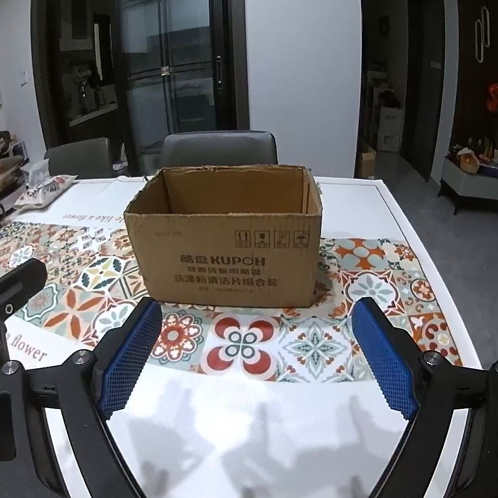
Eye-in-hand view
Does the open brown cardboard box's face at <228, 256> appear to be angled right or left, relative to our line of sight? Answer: left
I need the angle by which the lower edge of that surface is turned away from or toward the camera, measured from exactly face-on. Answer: away from the camera by 40°
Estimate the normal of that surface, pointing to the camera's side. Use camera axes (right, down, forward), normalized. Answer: (-0.08, 0.62, -0.78)
